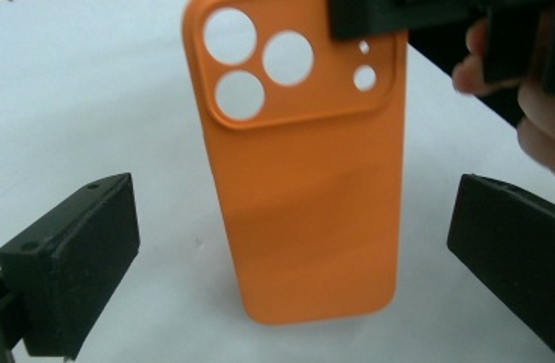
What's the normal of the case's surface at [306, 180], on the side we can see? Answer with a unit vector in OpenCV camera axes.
x=0.12, y=0.44, z=-0.89
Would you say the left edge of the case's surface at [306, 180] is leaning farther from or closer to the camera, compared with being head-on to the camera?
closer
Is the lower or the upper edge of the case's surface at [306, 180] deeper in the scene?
lower
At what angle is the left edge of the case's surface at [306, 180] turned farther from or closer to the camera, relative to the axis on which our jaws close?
4 degrees closer
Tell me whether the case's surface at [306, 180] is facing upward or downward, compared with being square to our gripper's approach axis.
down
